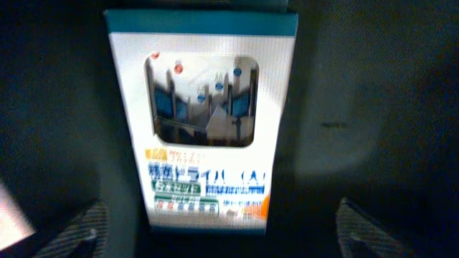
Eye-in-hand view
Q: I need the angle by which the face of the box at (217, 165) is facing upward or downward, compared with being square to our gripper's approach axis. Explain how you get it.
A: Normal (right, down, forward): (0.00, 0.48, -0.88)
Fingers: (0.01, -0.44, 0.90)
Result: 3° downward
